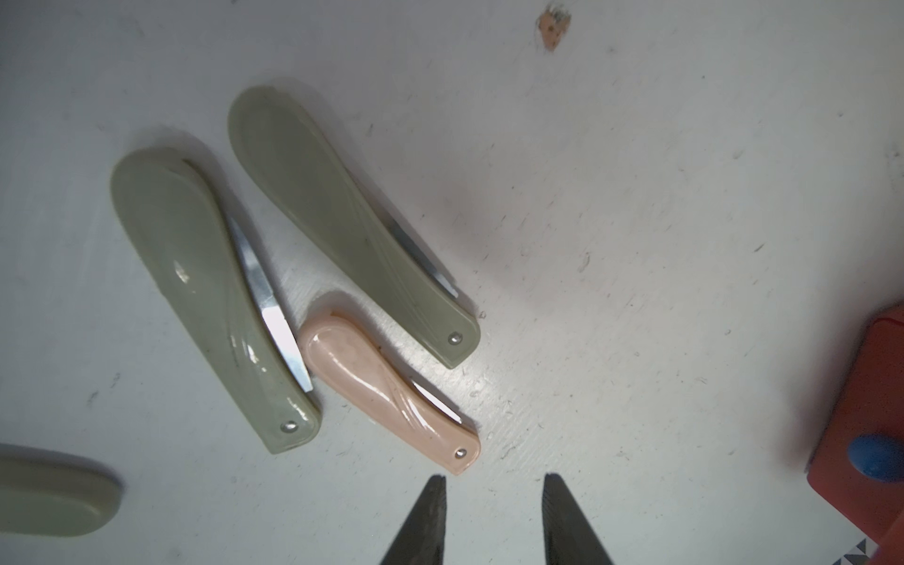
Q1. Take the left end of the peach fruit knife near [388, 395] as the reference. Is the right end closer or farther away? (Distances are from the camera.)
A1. Farther away

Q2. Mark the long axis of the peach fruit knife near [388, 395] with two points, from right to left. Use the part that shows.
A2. [472, 467] and [303, 324]

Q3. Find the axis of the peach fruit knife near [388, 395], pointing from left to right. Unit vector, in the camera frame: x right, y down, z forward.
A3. (0.58, 0.69, 0.43)

